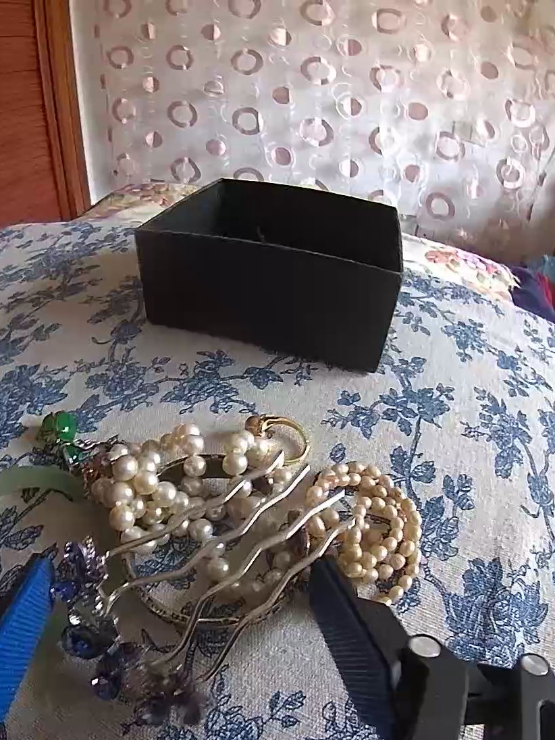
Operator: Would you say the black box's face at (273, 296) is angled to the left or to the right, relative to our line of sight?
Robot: left
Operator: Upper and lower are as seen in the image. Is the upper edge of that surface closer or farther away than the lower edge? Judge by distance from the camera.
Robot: closer
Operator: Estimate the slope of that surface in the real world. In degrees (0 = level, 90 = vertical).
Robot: 90°
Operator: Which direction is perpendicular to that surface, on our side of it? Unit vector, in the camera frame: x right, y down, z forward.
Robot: x=-0.25, y=0.59, z=-0.77
